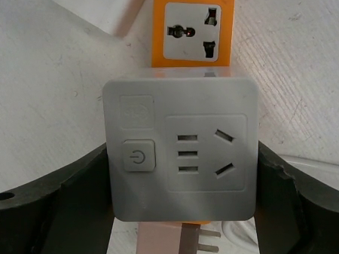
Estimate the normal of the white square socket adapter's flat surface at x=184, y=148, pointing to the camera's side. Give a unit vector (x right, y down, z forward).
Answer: [-0.12, 0.18, -0.98]
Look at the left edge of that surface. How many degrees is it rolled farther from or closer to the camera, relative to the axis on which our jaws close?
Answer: 1° farther
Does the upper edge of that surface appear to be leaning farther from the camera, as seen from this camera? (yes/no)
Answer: no
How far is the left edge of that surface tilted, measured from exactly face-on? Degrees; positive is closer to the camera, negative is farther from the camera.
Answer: -4
